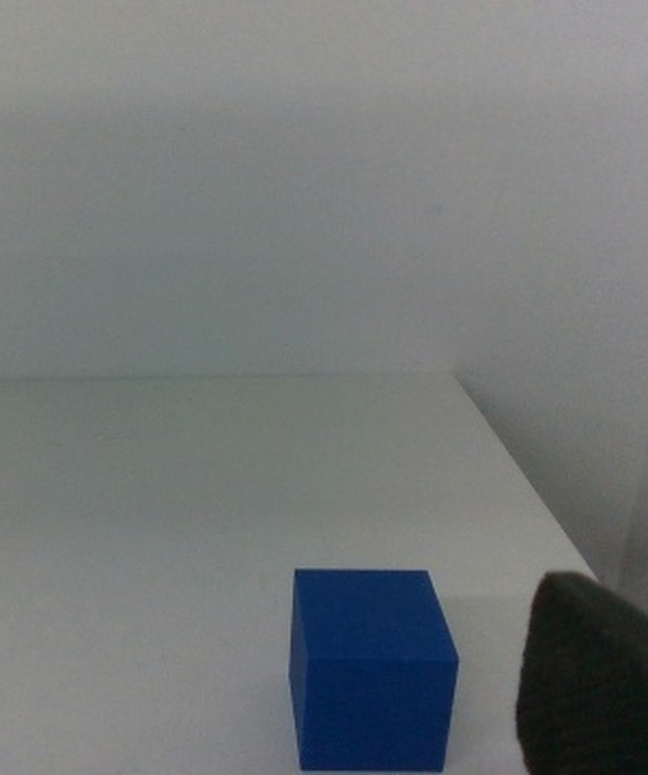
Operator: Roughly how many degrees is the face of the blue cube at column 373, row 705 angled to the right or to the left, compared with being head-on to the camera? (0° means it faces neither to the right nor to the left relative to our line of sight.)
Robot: 9 deg right
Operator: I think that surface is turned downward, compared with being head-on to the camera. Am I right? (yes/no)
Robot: yes
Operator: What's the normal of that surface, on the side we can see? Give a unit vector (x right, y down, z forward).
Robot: [0.09, 0.42, -0.90]
